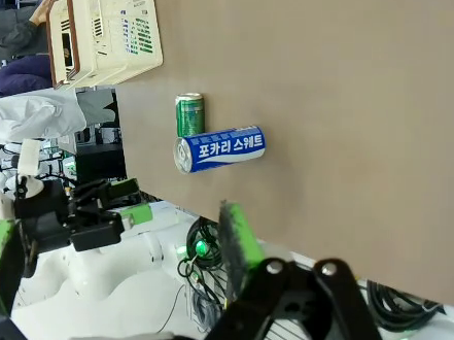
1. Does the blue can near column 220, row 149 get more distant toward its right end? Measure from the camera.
yes
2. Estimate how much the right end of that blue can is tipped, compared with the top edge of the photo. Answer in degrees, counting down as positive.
-11
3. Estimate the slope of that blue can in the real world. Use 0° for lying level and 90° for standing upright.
85 degrees
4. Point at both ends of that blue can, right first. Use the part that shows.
column 266, row 140 and column 174, row 158
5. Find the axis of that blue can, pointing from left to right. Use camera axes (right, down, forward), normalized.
[0.87, -0.19, 0.45]
